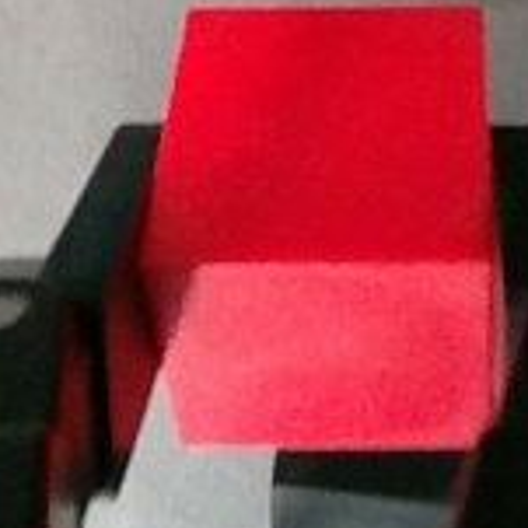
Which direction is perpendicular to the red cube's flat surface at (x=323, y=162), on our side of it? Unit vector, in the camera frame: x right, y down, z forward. [-0.09, -0.54, -0.84]
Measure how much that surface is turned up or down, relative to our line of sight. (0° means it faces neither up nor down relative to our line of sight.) 36° up.
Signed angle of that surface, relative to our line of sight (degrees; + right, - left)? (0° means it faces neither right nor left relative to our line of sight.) -4
